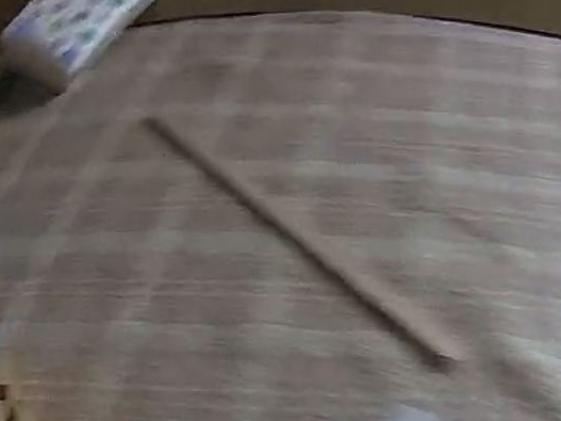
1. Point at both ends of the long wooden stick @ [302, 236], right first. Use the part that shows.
[461, 361] and [146, 116]
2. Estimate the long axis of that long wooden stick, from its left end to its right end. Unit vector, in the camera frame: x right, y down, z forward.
[0.61, 0.47, -0.64]
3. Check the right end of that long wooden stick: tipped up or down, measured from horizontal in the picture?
down
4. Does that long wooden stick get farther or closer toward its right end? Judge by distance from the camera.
closer
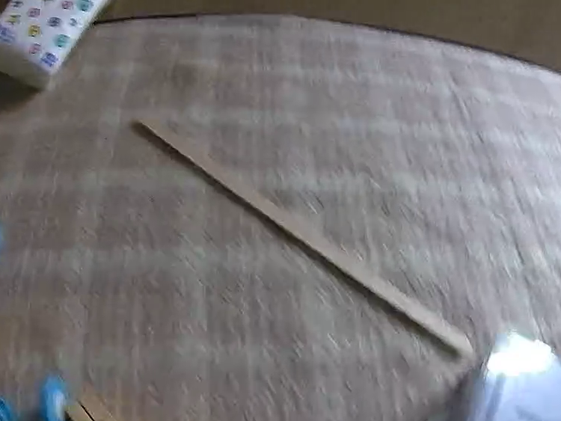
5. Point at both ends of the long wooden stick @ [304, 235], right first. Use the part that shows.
[472, 353] and [140, 117]
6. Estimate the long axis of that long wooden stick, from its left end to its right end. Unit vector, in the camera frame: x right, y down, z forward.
[0.77, 0.55, -0.32]
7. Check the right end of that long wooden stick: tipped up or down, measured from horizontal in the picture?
down
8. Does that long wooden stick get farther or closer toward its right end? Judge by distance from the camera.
closer
